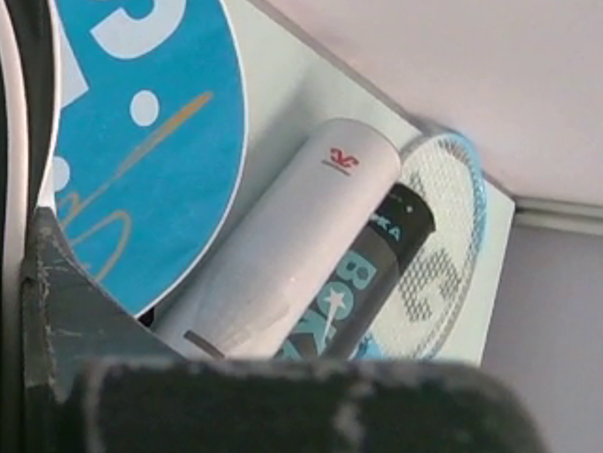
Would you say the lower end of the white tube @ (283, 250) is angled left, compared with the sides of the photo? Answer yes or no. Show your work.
Ends: lower (194, 366); upper (374, 129)
Result: Yes.
